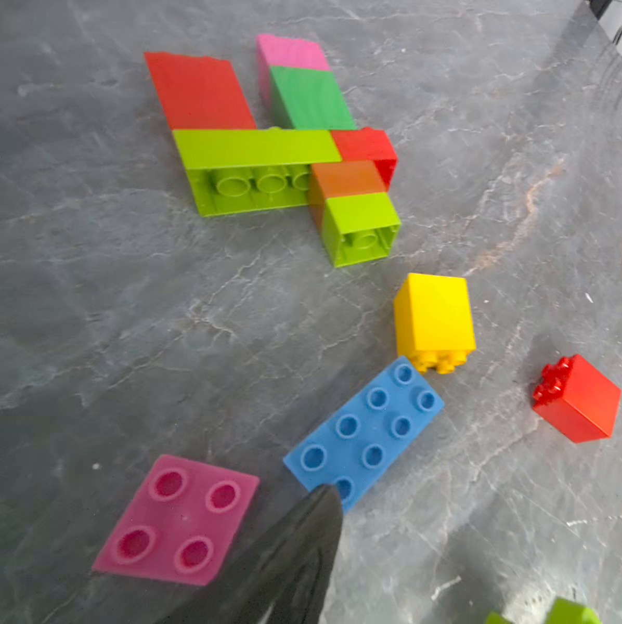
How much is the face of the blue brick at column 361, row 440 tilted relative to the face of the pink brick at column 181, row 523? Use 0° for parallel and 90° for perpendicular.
2 degrees

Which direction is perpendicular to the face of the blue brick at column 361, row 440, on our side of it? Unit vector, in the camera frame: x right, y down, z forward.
x=0.06, y=-0.35, z=-0.93

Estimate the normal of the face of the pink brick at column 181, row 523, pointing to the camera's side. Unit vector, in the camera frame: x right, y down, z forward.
x=0.10, y=-0.36, z=-0.93

